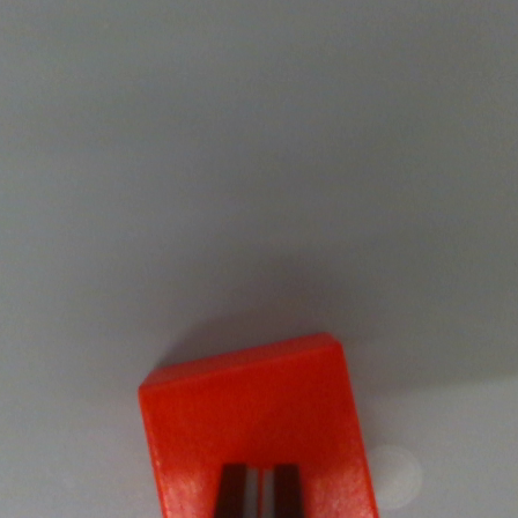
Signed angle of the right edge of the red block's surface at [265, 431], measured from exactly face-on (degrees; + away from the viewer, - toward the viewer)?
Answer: 3
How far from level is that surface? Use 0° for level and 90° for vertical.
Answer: 4 degrees
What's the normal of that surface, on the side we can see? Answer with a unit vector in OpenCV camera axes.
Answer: (0.04, -0.02, -1.00)
